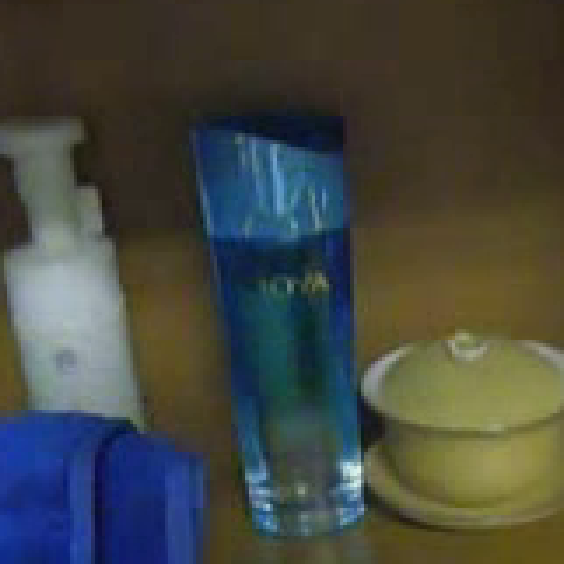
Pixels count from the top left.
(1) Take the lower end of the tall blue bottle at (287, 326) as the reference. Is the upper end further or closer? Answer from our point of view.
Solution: Closer.
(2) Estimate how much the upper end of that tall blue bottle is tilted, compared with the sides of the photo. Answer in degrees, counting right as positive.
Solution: -6
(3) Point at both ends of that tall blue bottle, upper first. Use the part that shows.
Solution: (265, 115) and (312, 537)
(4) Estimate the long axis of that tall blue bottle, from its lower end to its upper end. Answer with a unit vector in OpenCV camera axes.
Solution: [-0.09, -0.91, -0.40]
